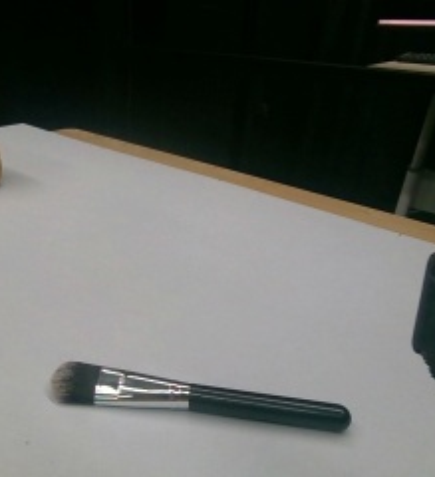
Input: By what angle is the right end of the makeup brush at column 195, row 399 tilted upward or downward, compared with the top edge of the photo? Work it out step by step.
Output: Ends: right column 350, row 419; left column 52, row 379
Result: 8 degrees downward
